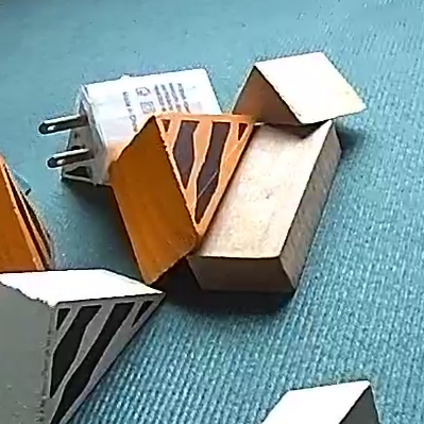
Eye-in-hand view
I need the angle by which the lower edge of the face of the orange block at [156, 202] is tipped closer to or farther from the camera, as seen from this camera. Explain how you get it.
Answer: Normal (right, down, forward): (-0.75, 0.04, -0.66)
Result: farther from the camera by 4°
